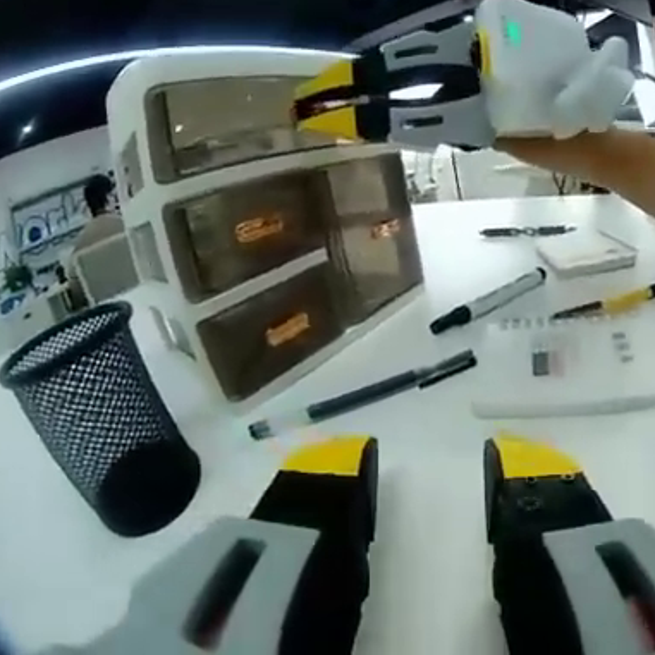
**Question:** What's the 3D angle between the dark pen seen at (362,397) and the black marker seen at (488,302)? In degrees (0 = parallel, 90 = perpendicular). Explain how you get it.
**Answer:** Ends: right (475,355); left (248,431)
Axis, left to right (right, down, forward): x=0.95, y=-0.30, z=-0.03
Other ends: right (546,273); left (430,330)
Other axis, left to right: x=0.91, y=-0.35, z=0.22
Result: 15°

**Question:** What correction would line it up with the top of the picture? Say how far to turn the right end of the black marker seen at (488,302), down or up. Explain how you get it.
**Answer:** Ends: right (546,273); left (430,330)
Result: Turn it 26° down

